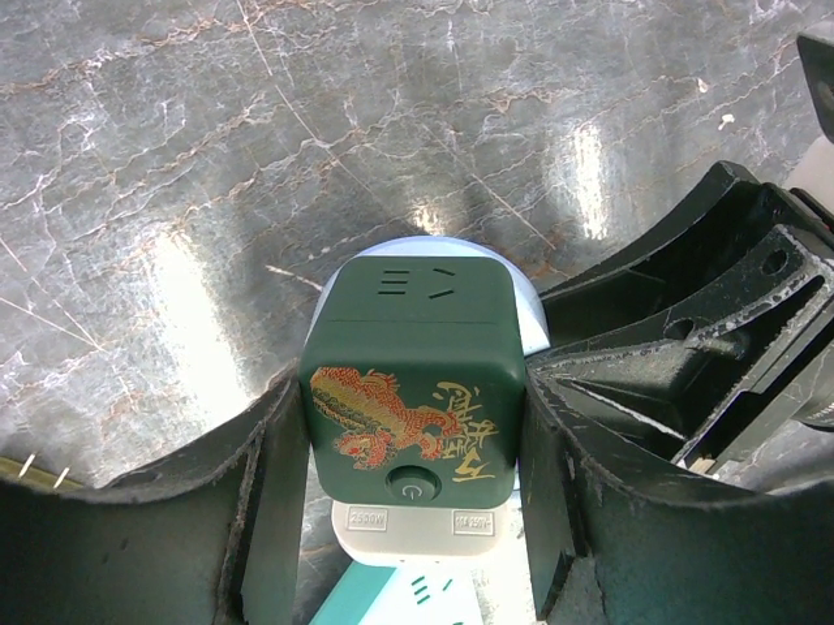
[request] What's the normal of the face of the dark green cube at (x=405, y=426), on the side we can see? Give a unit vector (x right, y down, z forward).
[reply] [-0.09, 0.50, -0.86]
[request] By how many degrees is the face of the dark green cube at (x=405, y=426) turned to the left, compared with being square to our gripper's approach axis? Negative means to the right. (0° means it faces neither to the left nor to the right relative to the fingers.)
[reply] 5
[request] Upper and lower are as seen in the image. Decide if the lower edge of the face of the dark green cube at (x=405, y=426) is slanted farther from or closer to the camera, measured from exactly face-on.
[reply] Farther from the camera
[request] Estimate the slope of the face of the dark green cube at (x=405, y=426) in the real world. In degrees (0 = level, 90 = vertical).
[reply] 26 degrees
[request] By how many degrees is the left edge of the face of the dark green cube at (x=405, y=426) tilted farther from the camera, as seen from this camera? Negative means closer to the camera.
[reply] 8
